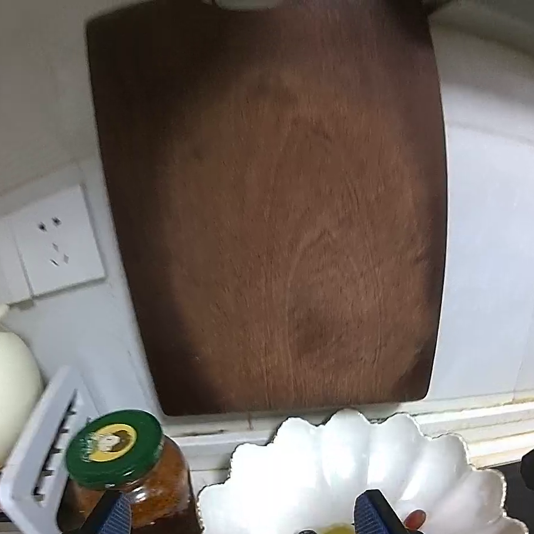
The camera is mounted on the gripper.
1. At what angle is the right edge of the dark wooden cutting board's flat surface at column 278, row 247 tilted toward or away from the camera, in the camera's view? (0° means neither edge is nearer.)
2 deg away
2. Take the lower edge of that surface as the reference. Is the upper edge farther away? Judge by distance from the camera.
no
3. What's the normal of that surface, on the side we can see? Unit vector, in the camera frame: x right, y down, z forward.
(0.01, 0.25, -0.97)
